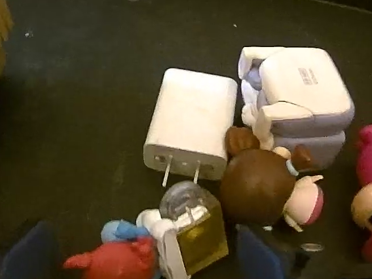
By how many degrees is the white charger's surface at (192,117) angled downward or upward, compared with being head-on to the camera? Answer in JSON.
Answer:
{"direction": "up", "degrees": 39}
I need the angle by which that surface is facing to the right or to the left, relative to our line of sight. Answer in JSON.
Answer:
{"direction": "right", "degrees": 7}
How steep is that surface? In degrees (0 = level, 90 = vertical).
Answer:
2°
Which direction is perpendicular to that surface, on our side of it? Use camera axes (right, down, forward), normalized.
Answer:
[0.08, -0.59, -0.80]
